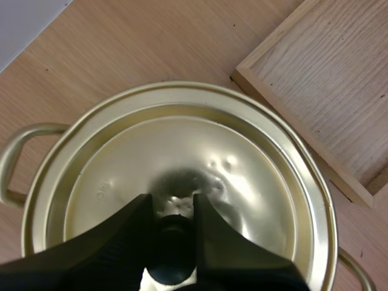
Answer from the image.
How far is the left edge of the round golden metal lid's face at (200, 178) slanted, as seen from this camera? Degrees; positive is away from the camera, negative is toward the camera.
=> 0
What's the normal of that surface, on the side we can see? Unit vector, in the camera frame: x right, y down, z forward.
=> x=-0.03, y=0.04, z=-1.00
